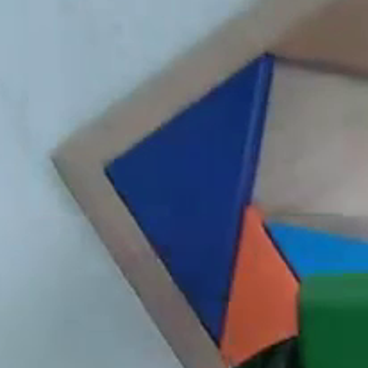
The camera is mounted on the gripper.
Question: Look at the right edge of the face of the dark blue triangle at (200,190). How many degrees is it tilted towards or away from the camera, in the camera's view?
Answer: towards by 19°

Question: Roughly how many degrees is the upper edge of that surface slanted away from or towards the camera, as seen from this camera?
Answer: towards by 1°

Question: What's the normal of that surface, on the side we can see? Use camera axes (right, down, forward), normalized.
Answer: x=-0.34, y=0.01, z=-0.94

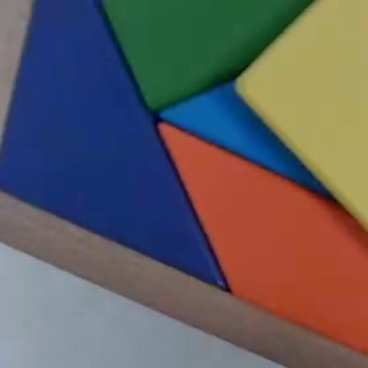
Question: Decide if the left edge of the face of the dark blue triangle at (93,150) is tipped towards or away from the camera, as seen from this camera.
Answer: away

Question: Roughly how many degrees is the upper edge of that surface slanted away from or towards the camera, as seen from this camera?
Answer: towards by 4°

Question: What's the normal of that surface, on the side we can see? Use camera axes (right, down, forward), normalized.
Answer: x=-0.44, y=0.09, z=-0.89

